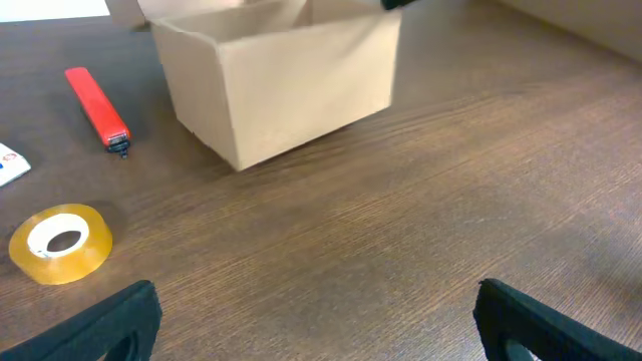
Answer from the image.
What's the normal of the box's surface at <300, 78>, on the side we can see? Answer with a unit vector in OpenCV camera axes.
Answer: x=0.63, y=0.48, z=-0.61
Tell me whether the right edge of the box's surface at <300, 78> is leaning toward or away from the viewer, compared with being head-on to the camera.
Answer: Away from the viewer.
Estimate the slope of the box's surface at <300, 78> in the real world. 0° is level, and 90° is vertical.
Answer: 79°.
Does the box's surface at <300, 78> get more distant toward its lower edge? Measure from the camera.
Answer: Yes.
